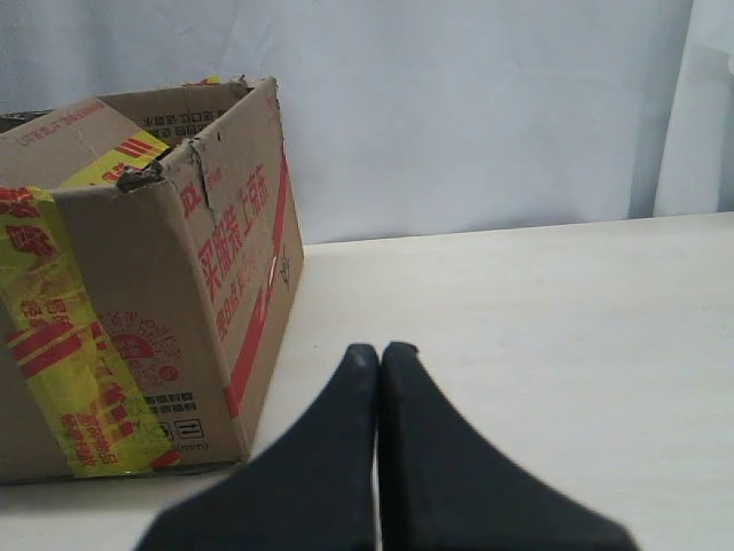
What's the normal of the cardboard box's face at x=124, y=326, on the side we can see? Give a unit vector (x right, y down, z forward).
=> [0.14, 0.48, -0.86]
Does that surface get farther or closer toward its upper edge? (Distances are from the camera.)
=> closer
